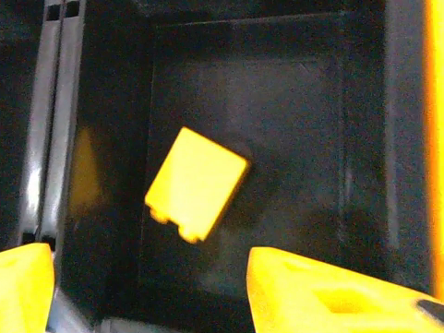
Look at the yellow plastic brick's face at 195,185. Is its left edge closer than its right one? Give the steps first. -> Normal (right, down, forward): x=-0.12, y=-0.06, z=-0.99
Result: No
